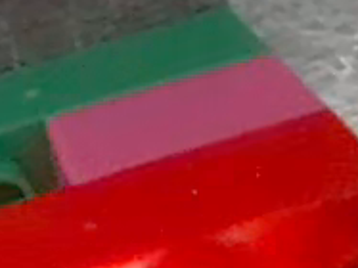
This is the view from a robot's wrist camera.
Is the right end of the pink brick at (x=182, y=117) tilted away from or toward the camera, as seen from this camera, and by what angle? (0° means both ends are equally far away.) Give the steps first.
Ends: right (x=316, y=80); left (x=52, y=152)
Axis, left to right (right, down, forward): (0.96, -0.26, 0.13)
Result: Away by 8 degrees.

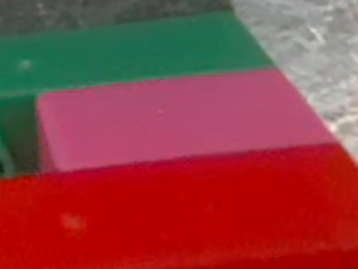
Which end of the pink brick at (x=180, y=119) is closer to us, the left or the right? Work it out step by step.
Ends: left (x=37, y=134); right (x=330, y=103)
Axis, right to left (right, down, forward): (-0.97, 0.11, -0.20)
Result: Left.

